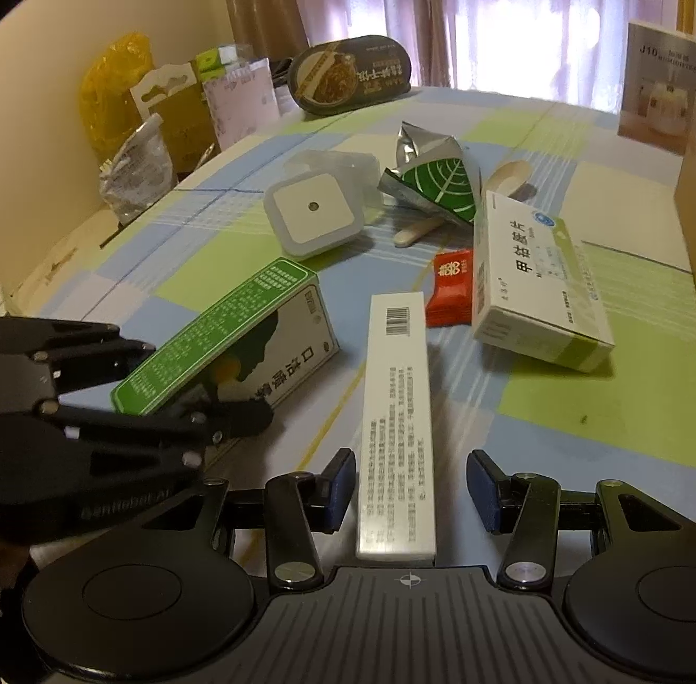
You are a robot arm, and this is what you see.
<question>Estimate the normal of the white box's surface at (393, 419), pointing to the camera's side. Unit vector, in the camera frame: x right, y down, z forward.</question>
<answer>[-0.19, -0.67, -0.72]</answer>
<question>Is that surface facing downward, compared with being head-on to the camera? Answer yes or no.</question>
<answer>No.</answer>
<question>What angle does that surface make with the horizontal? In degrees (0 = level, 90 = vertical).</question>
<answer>1°.</answer>
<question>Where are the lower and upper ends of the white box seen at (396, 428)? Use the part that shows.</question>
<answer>(395, 564) and (397, 291)</answer>
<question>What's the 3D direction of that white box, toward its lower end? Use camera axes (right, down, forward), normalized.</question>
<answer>[-0.09, 0.75, -0.66]</answer>
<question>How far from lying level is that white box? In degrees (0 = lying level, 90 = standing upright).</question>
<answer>1°.</answer>
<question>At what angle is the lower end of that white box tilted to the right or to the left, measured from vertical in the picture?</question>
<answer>0°.</answer>
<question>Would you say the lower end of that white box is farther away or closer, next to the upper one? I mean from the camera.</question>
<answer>Closer.</answer>
